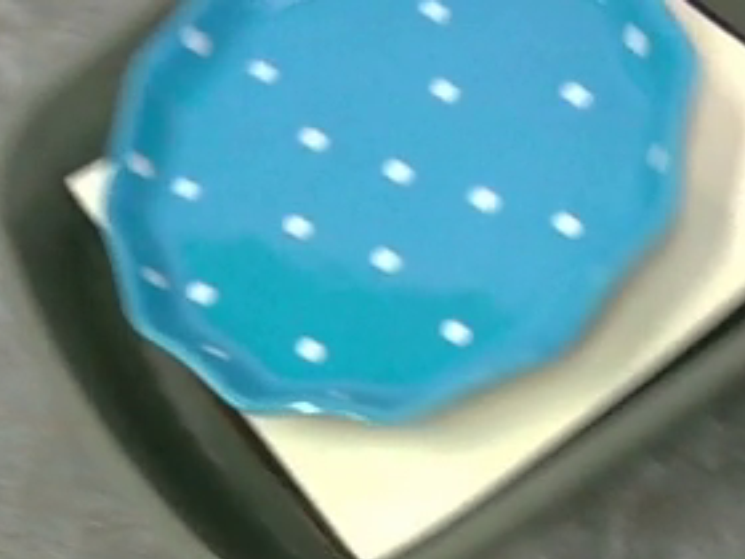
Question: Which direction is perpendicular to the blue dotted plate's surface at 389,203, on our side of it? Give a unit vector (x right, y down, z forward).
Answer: [-0.28, -0.50, -0.82]

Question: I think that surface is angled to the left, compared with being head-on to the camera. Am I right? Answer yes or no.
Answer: Yes.

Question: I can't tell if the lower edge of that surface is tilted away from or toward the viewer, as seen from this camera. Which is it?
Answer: Toward.

